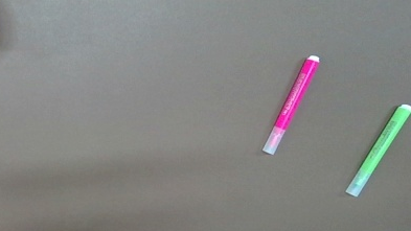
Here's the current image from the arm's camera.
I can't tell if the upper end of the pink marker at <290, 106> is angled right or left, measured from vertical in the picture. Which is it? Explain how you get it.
Ends: upper <315, 55>; lower <267, 153>
Result: Right
